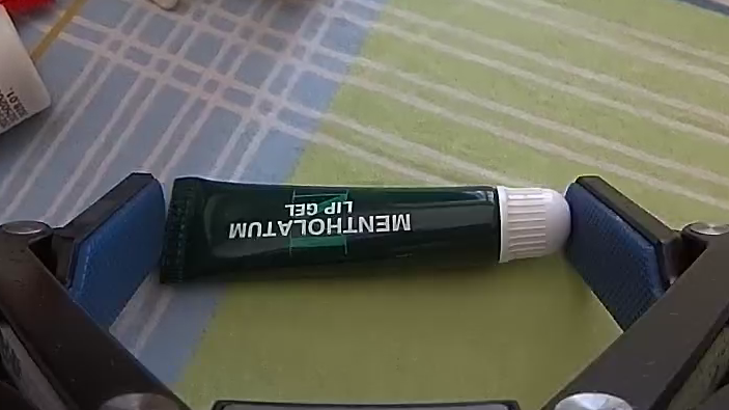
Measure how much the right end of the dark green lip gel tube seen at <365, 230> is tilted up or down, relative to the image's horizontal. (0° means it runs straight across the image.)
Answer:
up by 1°
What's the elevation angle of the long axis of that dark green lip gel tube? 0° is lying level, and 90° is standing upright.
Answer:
0°
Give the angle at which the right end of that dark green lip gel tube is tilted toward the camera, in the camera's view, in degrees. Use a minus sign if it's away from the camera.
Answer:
0
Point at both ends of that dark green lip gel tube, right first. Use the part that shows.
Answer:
<570, 219> and <159, 230>
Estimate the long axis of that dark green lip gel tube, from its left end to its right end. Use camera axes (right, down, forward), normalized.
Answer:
(1.00, -0.02, 0.01)
